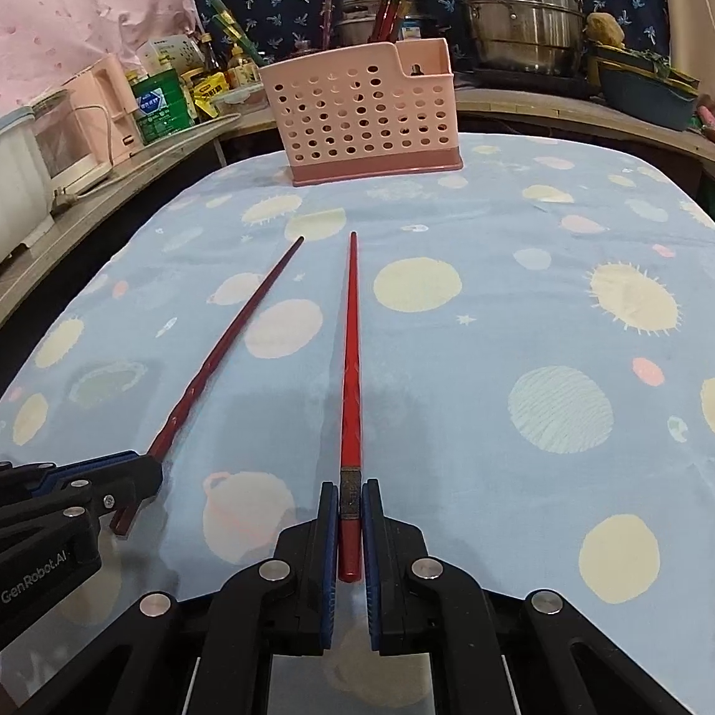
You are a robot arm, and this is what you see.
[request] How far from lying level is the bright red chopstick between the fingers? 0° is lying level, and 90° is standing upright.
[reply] 7 deg
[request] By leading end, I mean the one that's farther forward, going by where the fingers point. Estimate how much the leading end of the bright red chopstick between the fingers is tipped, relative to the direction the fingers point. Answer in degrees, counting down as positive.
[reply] -30
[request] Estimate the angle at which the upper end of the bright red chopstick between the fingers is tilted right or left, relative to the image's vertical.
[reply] right by 1 deg
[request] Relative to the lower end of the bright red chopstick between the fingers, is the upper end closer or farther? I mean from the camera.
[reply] farther
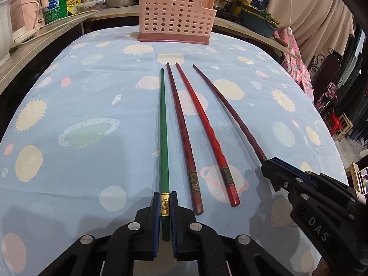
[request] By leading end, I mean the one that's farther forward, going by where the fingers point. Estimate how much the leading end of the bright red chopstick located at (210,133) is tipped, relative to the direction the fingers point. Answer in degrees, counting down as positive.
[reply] -47
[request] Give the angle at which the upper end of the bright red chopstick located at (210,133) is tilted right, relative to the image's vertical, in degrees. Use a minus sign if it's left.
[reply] -23
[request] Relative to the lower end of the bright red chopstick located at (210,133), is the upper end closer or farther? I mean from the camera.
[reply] farther
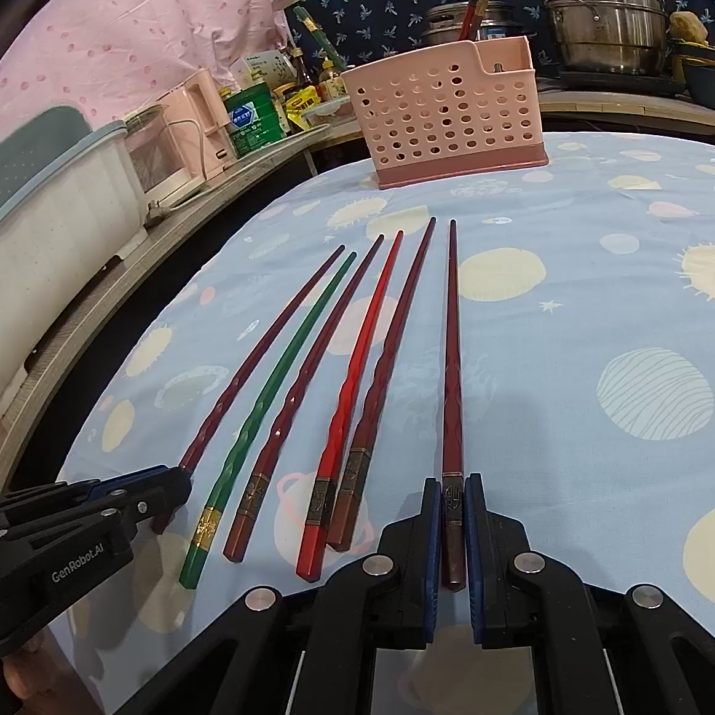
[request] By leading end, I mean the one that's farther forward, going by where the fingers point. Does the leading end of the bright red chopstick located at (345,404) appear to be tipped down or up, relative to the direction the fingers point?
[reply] up
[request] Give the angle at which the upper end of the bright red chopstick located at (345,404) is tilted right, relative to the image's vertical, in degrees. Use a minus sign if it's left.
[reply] 15
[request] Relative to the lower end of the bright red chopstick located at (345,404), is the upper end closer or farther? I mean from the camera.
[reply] farther
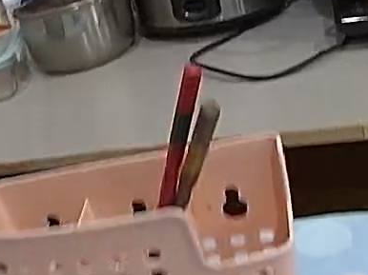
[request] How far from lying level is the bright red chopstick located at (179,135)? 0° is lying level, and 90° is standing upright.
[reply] 65 deg
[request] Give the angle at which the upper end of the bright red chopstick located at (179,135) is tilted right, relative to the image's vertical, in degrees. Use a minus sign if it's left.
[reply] 12
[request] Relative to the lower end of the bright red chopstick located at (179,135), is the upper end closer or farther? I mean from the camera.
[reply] closer
